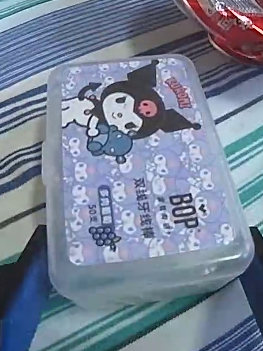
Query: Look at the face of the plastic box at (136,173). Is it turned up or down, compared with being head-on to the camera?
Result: up
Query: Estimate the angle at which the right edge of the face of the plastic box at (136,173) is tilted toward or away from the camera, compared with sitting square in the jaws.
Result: 3° away
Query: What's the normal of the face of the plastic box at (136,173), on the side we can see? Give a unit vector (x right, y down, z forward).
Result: (0.03, -0.49, -0.87)
